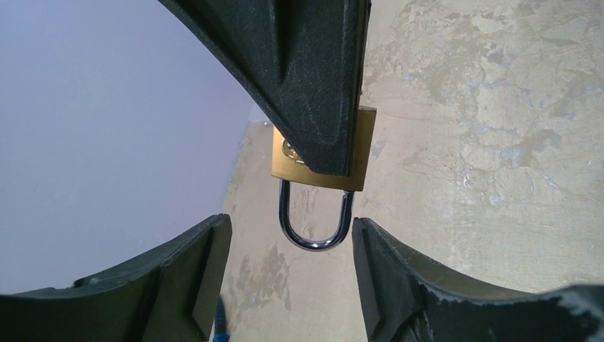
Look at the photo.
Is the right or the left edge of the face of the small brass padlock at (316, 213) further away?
The left edge.

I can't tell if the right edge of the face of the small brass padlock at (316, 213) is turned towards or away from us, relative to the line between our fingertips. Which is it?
Towards us.

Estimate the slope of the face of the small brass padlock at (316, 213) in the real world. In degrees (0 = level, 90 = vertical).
0°.

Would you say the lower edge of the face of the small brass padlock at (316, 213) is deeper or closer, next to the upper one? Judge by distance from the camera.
Closer.

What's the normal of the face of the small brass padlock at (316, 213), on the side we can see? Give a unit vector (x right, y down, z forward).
(-0.74, -0.41, -0.54)

